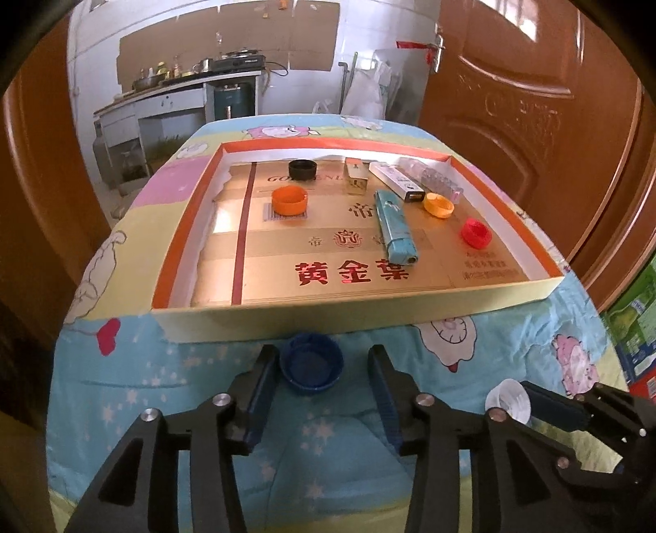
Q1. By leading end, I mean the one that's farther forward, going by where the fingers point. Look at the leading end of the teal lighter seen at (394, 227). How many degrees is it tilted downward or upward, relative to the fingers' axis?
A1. 39 deg upward

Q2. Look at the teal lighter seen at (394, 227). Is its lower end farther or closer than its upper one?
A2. closer

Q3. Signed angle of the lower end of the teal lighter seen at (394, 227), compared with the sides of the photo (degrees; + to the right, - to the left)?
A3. 15

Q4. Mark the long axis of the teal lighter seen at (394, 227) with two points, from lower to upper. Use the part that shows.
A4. (404, 266) and (383, 188)

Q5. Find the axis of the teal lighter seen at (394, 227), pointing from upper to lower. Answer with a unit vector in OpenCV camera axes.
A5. x=-0.01, y=0.76, z=-0.65

